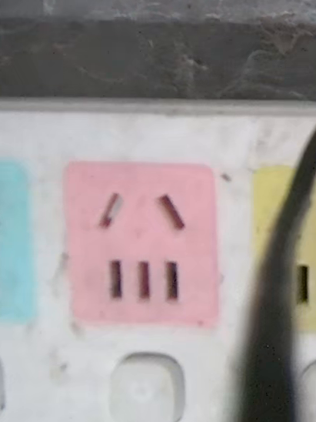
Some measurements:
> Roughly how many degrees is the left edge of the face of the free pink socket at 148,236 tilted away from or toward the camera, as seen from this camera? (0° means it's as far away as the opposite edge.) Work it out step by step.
Normal (right, down, forward): [-0.60, 0.17, -0.79]
Result: 38 degrees away
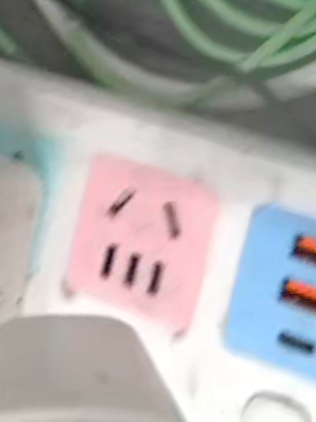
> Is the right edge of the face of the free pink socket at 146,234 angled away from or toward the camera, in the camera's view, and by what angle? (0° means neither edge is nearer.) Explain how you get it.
Normal (right, down, forward): [-0.26, 0.10, -0.96]
Result: 16 degrees toward
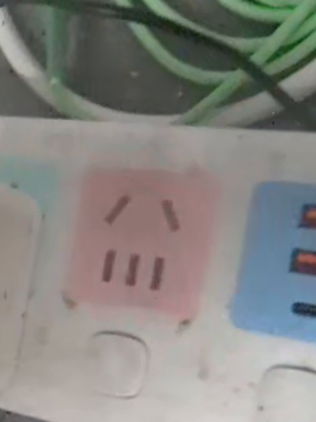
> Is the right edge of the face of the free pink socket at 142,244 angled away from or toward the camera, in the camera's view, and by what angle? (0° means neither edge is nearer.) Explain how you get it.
Normal (right, down, forward): [-0.24, -0.12, -0.96]
Result: 15 degrees toward
